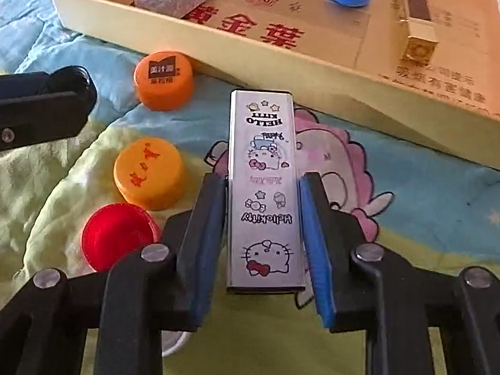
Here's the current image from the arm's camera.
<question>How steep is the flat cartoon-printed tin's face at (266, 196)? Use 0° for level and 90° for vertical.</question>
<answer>2°</answer>
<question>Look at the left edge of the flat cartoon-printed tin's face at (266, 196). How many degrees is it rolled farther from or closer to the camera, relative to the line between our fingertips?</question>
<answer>closer by 3°</answer>
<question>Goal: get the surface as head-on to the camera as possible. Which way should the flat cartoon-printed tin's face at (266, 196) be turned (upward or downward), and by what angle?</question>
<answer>turn it down by 23°</answer>
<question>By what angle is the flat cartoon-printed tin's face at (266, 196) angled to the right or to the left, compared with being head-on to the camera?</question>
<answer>right by 4°</answer>
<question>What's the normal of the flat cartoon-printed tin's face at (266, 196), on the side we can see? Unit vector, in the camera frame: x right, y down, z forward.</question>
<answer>[0.02, -0.42, -0.91]</answer>
